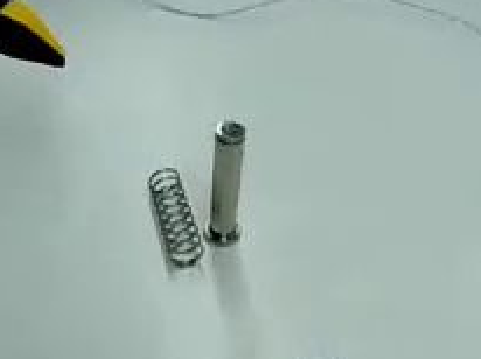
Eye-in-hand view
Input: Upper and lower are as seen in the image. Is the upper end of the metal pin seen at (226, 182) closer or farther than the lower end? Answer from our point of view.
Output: closer
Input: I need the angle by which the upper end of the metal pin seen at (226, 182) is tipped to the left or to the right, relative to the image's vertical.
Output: 4 deg right
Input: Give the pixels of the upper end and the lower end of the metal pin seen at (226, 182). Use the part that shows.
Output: (230, 121) and (222, 244)
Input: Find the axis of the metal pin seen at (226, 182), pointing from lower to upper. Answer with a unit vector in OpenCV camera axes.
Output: (0.07, -0.75, -0.66)
